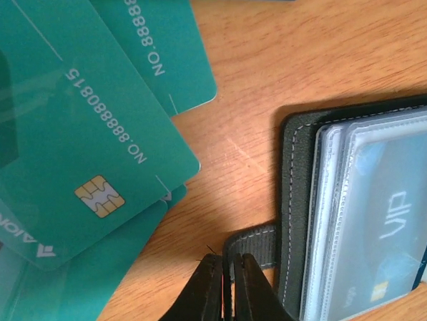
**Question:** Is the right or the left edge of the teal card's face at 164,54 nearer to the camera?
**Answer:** The left edge.

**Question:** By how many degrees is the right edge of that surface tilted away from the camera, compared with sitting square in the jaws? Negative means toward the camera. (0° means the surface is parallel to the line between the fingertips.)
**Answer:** 21

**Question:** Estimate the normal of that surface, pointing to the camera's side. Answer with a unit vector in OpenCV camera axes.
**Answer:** (0.31, 0.38, -0.87)

